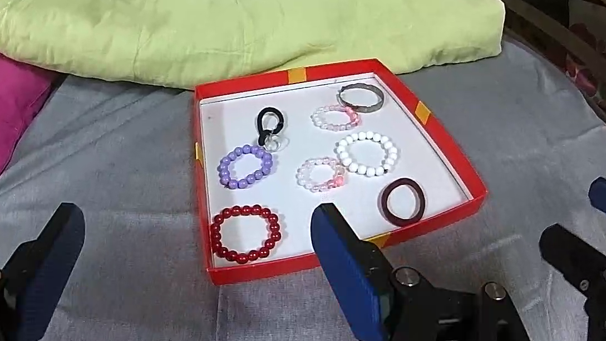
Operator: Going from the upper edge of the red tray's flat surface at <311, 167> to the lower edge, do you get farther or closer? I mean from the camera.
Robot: closer
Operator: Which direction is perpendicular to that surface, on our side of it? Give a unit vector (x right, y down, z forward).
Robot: x=0.02, y=-0.69, z=-0.73
